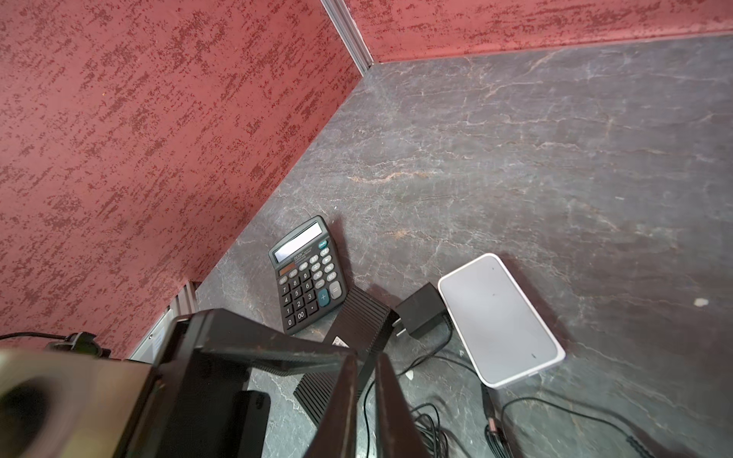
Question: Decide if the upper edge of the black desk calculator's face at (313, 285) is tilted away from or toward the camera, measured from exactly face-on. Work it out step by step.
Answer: Normal (right, down, forward): [-0.46, -0.38, -0.80]
Result: Away from the camera

